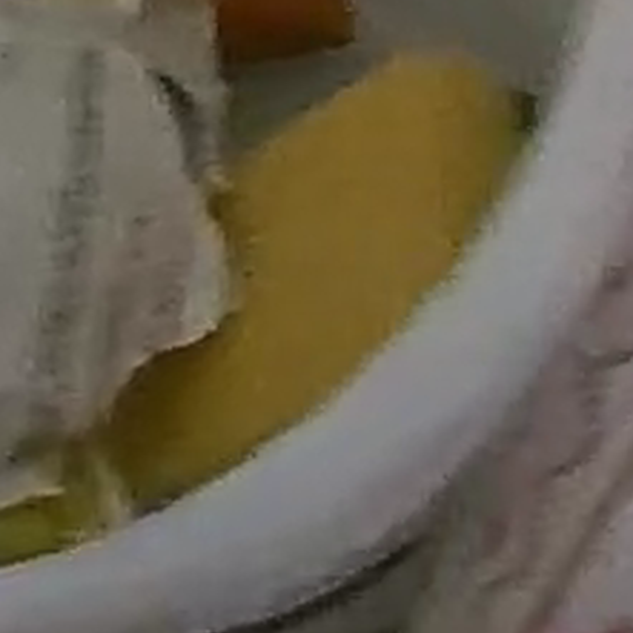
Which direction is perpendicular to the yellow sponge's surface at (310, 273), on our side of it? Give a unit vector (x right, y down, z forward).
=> [-0.70, -0.21, -0.69]
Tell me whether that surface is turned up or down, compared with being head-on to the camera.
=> up
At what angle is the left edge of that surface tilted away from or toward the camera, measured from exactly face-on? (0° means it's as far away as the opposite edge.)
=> away from the camera by 46 degrees
